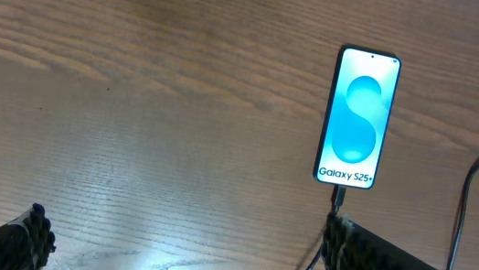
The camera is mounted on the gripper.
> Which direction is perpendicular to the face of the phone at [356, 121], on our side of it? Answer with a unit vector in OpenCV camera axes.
[0.25, 0.12, -0.96]
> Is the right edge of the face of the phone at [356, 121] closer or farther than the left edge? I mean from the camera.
Farther
